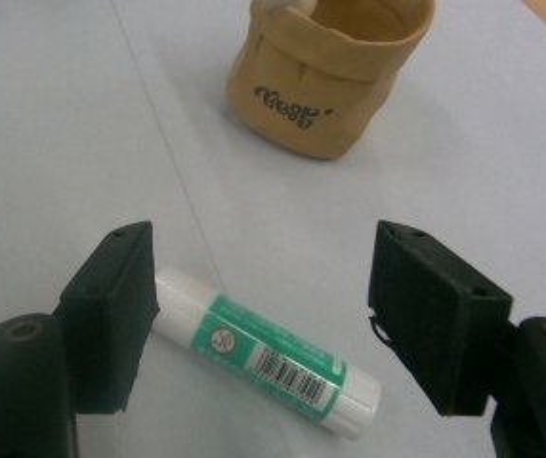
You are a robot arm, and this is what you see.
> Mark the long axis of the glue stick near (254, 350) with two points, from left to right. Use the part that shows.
(147, 289) and (373, 417)
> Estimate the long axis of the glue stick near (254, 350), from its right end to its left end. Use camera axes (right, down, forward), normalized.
[-0.89, -0.46, 0.05]
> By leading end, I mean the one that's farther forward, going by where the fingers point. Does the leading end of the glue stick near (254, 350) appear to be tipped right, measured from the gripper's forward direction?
no
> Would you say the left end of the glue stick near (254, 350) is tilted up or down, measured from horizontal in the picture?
up
